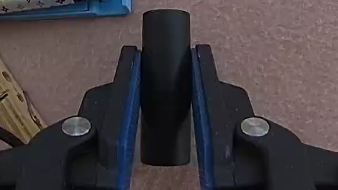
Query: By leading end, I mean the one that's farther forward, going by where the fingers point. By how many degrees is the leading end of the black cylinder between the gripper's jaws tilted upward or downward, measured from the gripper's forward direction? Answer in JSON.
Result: {"direction": "up", "degrees": 58}
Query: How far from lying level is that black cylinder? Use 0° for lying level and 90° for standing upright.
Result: 7°
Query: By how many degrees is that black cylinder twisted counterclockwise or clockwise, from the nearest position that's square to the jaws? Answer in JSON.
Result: {"direction": "CW", "degrees": 1}
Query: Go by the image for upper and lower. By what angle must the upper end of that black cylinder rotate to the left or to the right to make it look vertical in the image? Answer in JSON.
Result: {"turn": "left", "degrees": 1}
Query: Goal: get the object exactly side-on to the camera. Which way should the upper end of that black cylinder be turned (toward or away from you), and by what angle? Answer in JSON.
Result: {"turn": "away", "degrees": 2}
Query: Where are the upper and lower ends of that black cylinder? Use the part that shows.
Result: (167,10) and (164,165)
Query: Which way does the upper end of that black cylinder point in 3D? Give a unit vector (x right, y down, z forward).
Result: [0.02, -1.00, -0.06]
